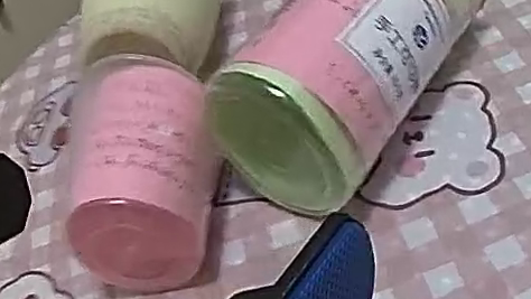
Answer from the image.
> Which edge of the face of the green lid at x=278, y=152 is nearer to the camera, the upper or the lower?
the upper edge
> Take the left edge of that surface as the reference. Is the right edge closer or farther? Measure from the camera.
closer
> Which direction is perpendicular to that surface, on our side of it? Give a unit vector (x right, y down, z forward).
(-0.57, 0.65, -0.50)
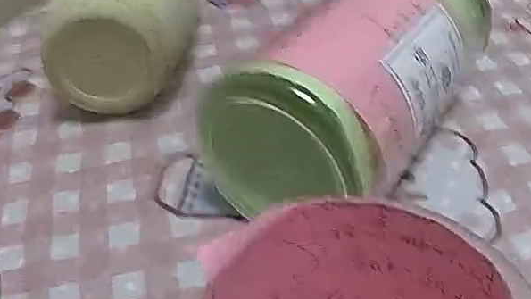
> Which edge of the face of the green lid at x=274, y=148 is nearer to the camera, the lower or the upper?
the upper edge
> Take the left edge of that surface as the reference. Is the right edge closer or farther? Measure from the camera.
closer
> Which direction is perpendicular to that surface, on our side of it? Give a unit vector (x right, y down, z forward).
(-0.54, 0.51, -0.66)
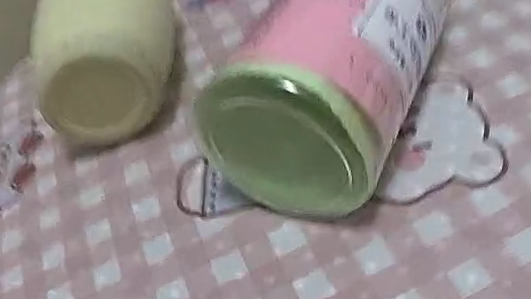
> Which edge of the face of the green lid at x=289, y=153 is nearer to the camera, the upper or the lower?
the upper edge
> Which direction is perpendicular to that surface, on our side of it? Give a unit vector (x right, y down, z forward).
(-0.42, 0.68, -0.61)
